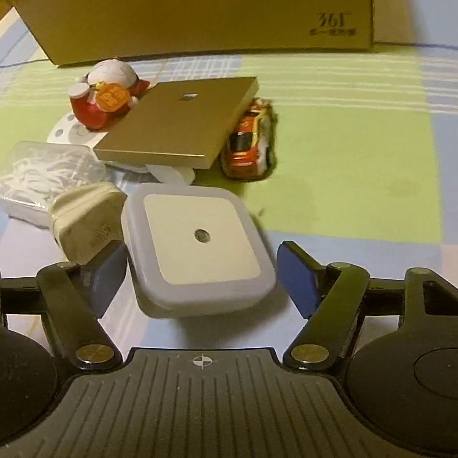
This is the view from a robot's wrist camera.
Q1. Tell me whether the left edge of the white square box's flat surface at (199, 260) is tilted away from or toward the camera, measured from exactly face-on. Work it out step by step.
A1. Normal (right, down, forward): (0.36, -0.60, -0.71)
Result: Toward.

